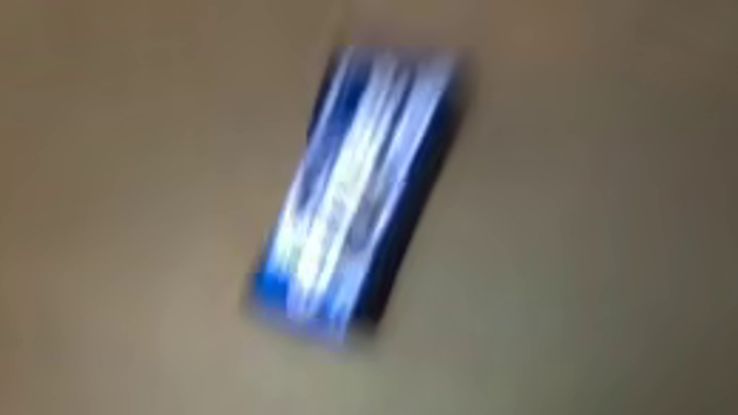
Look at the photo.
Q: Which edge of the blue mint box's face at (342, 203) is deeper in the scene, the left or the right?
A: left
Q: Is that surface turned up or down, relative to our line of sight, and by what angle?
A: up by 12°
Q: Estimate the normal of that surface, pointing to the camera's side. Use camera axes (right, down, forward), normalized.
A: [-0.11, -0.20, -0.97]
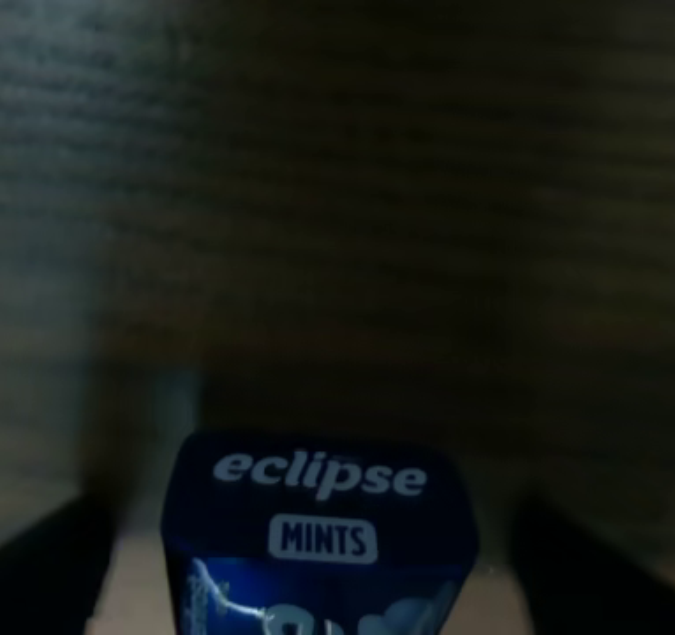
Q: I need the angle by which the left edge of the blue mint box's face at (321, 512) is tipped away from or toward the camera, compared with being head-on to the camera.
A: toward by 7°
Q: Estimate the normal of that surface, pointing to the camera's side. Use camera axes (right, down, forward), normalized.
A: [0.12, -0.76, -0.64]
